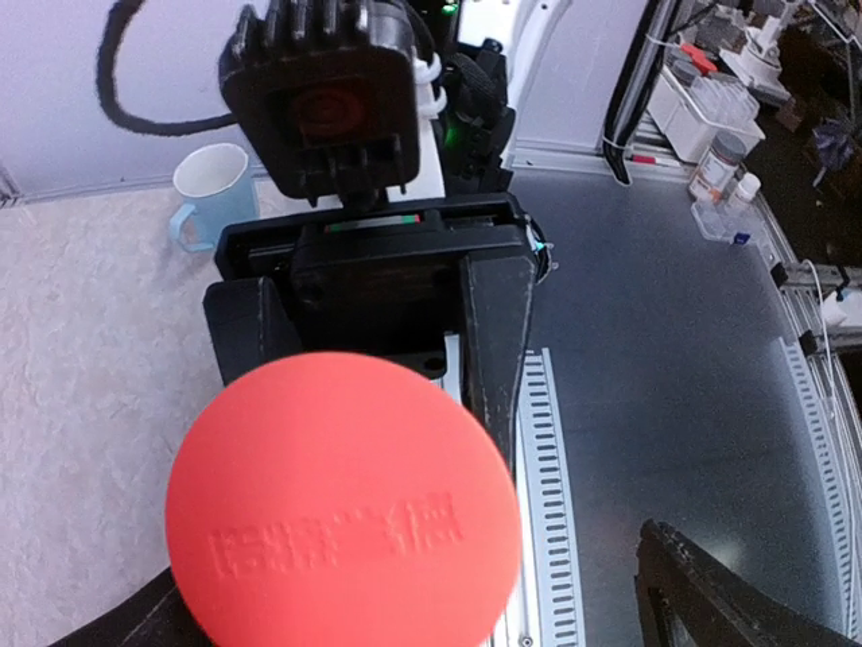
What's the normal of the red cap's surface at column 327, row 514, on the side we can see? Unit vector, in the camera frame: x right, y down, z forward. x=-0.05, y=-0.33, z=-0.94
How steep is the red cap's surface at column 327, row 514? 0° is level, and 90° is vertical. 13°
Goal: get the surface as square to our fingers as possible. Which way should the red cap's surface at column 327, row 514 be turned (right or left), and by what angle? turn it right by 3°
